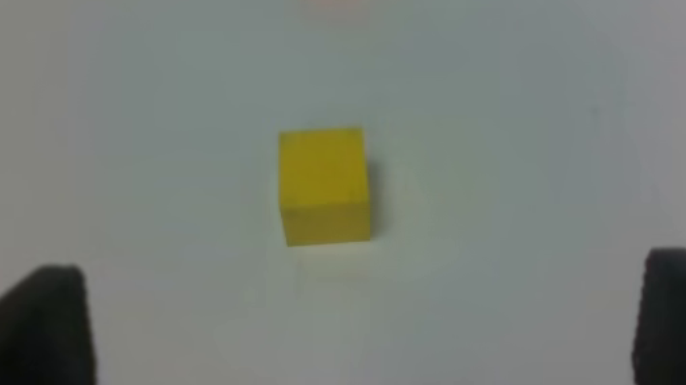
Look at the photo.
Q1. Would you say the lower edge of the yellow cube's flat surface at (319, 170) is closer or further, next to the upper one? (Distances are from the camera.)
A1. Closer.

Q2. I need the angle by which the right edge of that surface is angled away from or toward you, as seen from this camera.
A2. 4° toward me.

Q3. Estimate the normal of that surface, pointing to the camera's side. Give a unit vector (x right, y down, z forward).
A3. (-0.04, -0.51, -0.86)

